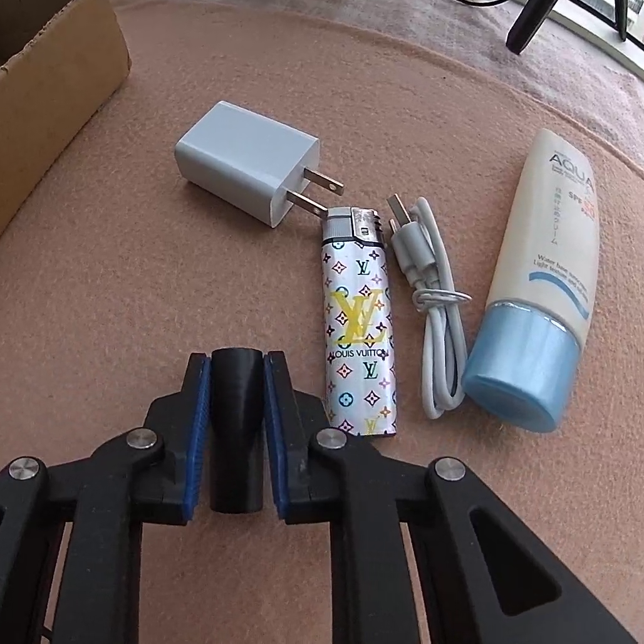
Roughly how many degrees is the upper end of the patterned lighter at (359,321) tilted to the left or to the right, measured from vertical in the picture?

3 degrees to the left

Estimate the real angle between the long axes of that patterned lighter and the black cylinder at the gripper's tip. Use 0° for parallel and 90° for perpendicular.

9 degrees

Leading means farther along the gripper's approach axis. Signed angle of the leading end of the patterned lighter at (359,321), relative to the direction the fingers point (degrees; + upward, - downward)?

51

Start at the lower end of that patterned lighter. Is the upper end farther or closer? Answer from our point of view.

Farther

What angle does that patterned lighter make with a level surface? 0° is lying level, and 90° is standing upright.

0 degrees

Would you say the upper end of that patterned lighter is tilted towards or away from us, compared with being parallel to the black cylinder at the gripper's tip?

Away from us

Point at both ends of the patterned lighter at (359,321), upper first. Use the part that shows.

(350,206) and (360,437)

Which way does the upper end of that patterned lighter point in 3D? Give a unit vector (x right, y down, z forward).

(-0.02, -0.96, 0.28)

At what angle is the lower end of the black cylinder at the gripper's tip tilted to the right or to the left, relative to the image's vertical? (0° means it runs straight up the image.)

1 degree to the left

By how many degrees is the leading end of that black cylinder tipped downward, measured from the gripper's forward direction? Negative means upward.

-59

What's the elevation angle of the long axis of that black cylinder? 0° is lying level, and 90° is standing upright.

8 degrees

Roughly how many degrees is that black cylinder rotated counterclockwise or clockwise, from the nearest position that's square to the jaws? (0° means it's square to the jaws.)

1 degree clockwise

